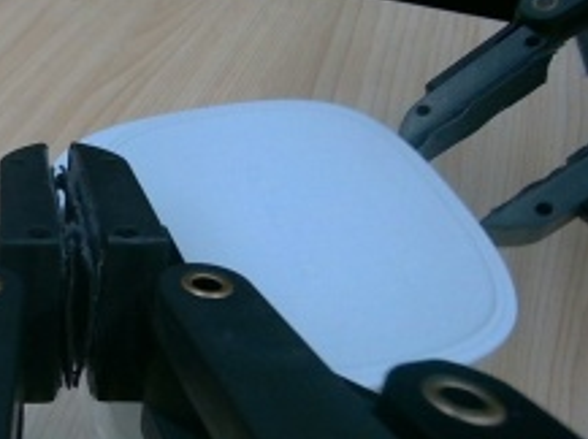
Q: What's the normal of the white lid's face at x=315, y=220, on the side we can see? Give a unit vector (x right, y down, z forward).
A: [0.23, -0.60, -0.77]
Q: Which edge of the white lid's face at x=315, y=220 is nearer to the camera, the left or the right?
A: Left
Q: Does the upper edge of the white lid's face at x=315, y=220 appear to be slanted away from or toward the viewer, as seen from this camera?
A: Away
